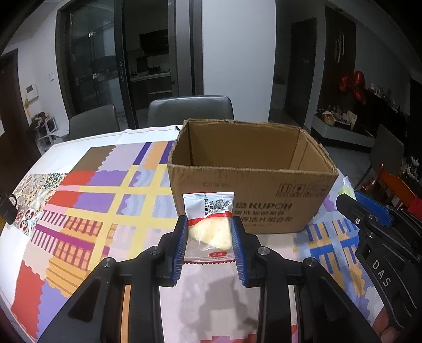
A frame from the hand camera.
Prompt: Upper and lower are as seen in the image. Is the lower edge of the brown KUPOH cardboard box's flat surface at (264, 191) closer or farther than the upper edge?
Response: farther

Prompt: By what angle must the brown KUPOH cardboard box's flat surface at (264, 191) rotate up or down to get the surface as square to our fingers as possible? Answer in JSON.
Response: {"turn": "up", "degrees": 27}

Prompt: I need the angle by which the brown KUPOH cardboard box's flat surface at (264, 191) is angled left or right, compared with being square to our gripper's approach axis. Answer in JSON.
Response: {"direction": "left", "degrees": 5}

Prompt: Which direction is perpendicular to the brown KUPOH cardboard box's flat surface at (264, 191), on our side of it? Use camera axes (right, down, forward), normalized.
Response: x=-0.06, y=0.64, z=-0.77

